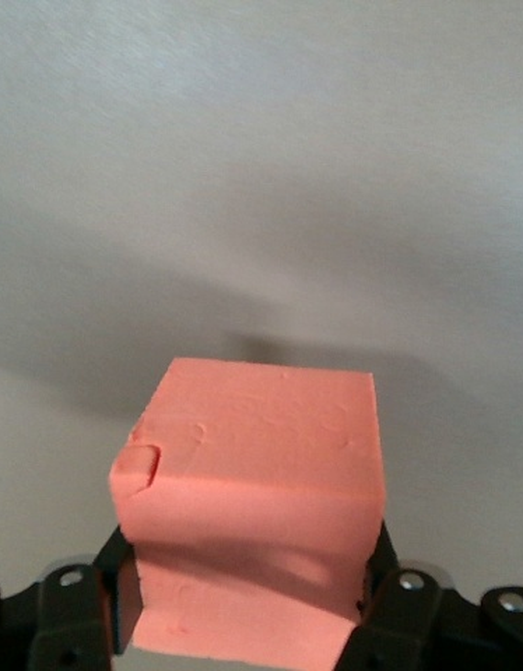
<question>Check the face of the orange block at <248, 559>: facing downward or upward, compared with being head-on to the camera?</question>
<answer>Downward.</answer>
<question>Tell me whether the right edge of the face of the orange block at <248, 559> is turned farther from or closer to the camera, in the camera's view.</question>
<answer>Closer to the camera.</answer>
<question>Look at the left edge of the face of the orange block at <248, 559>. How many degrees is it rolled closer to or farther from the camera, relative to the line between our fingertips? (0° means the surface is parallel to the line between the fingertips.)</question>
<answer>Farther from the camera by 5 degrees.</answer>
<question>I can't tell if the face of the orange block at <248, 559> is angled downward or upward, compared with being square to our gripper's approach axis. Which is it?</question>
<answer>Downward.</answer>
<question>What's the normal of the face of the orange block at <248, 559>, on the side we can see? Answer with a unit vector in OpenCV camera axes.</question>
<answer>[-0.14, 0.41, -0.90]</answer>
